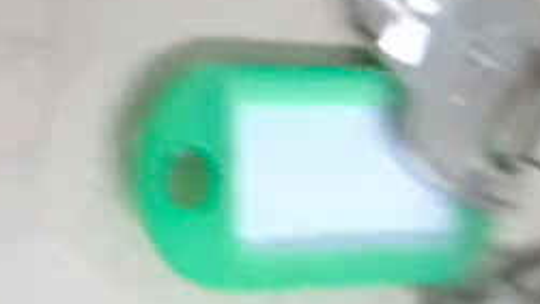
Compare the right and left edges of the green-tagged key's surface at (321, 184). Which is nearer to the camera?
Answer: left
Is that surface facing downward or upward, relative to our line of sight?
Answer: down
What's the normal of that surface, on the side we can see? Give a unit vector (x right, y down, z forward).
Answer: (0.63, 0.16, -0.76)
